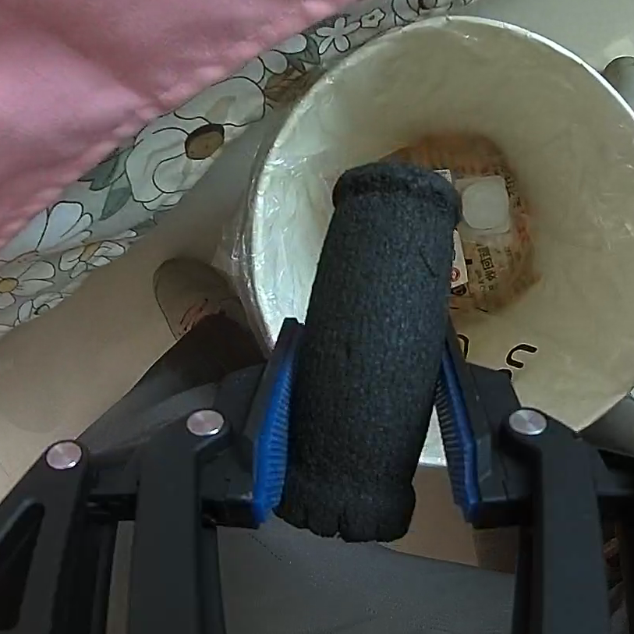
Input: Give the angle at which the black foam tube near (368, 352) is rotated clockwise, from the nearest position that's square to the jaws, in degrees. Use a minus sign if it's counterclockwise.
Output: 12
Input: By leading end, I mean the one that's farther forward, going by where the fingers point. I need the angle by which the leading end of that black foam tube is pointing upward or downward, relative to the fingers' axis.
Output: up by 48°
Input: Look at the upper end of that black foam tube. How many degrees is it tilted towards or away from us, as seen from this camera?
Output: away by 12°
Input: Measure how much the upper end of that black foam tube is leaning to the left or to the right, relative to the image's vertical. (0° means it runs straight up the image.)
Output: right by 9°
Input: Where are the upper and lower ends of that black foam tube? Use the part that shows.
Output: (397, 164) and (337, 538)
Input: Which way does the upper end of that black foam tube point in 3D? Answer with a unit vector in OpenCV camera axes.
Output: (0.19, -0.95, 0.23)
